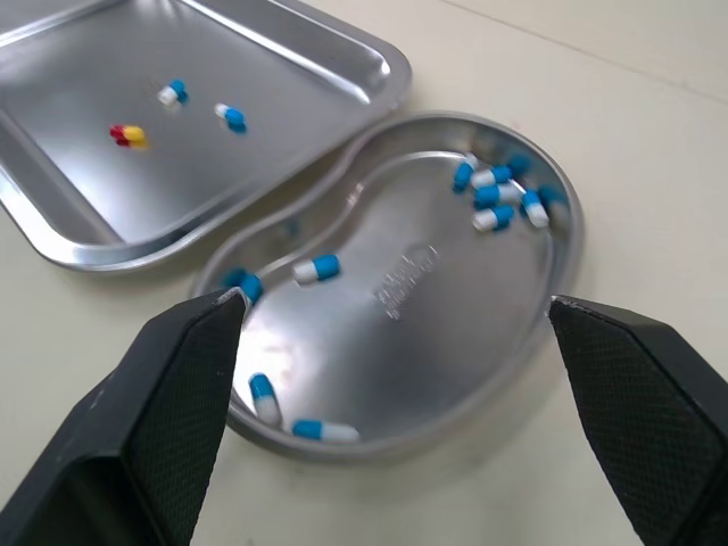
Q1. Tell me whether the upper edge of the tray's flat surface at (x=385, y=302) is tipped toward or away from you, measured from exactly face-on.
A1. away

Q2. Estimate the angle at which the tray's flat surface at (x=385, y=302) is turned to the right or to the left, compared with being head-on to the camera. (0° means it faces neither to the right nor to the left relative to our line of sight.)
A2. 0 degrees

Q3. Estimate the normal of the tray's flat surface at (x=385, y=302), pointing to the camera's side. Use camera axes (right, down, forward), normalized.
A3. [-0.04, -0.58, -0.81]

